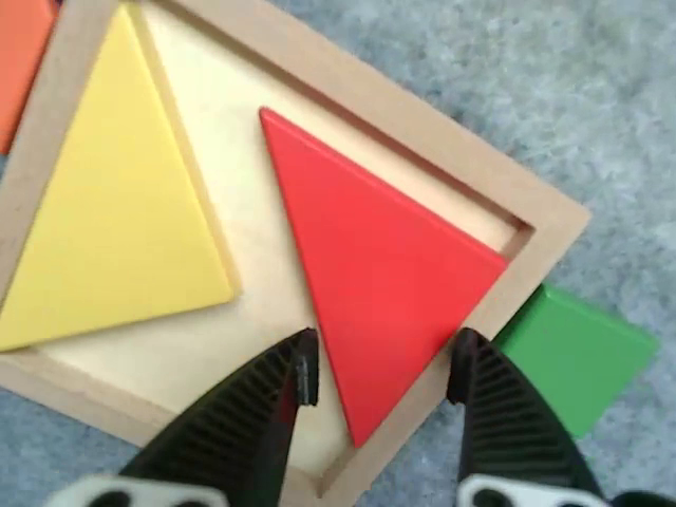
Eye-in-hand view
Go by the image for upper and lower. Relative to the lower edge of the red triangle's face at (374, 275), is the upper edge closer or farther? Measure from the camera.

Closer.

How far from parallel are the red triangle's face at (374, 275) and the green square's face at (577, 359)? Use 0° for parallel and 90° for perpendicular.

1 degree.

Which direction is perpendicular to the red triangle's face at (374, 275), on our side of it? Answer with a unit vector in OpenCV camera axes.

x=-0.03, y=0.36, z=-0.93

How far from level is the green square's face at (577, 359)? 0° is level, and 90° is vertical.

2 degrees.

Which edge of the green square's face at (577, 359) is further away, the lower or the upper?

The lower edge.

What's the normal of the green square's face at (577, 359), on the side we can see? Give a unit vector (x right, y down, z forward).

x=-0.05, y=0.34, z=-0.94

